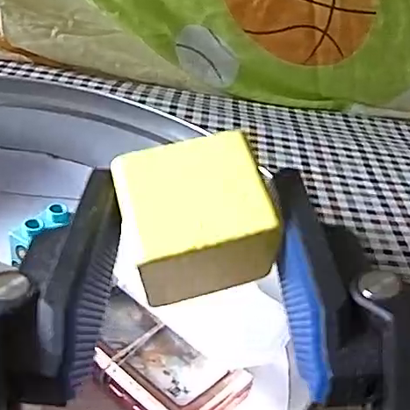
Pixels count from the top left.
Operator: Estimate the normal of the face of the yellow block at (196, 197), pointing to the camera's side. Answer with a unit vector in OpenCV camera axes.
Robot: (-0.02, -0.45, -0.89)
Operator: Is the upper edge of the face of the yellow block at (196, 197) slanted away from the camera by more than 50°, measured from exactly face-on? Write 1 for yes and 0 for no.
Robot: 0
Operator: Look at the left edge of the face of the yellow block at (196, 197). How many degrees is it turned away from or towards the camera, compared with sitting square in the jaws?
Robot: 3° away
